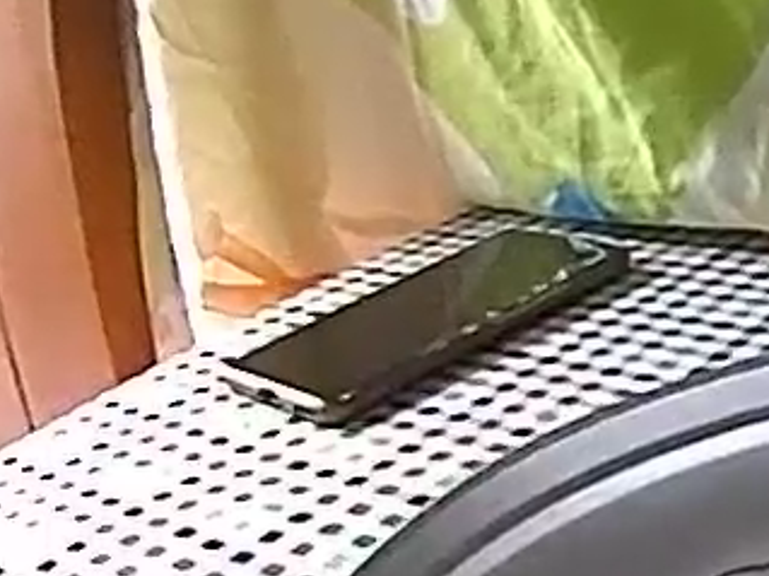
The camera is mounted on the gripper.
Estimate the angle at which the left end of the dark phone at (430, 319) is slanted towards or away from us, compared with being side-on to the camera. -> 32° towards
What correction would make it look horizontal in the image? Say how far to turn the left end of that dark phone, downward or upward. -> turn it 26° up
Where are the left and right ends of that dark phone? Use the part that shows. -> (243, 411) and (621, 230)
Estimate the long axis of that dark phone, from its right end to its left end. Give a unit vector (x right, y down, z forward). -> (-0.80, 0.33, -0.50)
